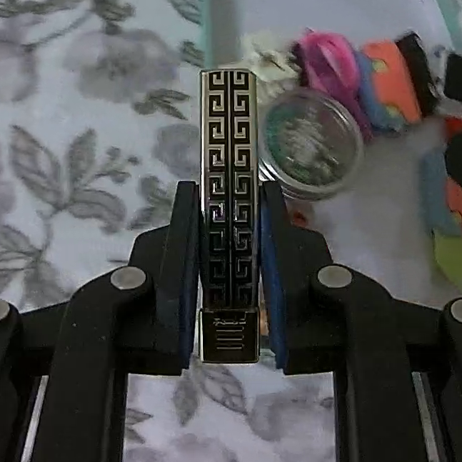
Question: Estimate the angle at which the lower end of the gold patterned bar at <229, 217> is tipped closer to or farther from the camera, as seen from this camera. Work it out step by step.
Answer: Ends: lower <229, 363>; upper <229, 69>
Axis, upper to lower (right, down, forward): x=0.00, y=1.00, z=-0.04
Result: Closer by 5°

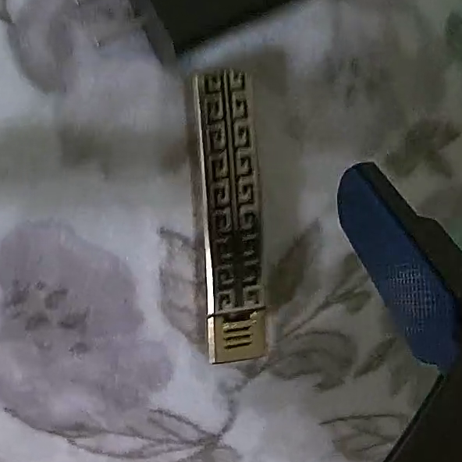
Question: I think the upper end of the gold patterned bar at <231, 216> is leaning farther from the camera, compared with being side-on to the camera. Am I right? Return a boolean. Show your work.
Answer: Ends: upper <219, 69>; lower <238, 362>
Axis, lower to upper (right, down, forward): x=-0.07, y=-0.98, z=-0.21
Result: False

